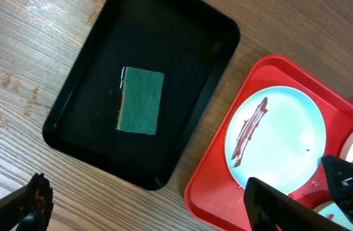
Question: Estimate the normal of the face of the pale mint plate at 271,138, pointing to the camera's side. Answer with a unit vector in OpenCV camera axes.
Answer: (0.27, 0.09, -0.96)

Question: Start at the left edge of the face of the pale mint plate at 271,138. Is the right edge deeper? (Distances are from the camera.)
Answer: Yep

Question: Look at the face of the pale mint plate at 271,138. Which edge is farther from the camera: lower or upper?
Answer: Lower

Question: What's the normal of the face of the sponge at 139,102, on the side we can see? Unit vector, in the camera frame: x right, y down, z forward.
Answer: (0.27, 0.09, -0.96)

